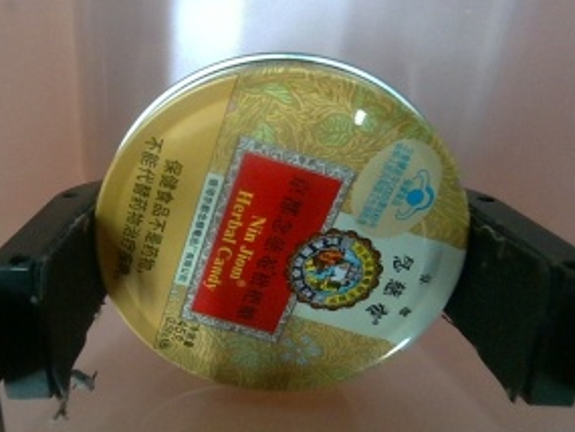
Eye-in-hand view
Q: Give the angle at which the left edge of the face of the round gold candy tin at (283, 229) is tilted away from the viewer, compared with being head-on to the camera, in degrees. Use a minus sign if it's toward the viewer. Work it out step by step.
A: Normal (right, down, forward): (0.10, 0.38, -0.92)
Result: -6
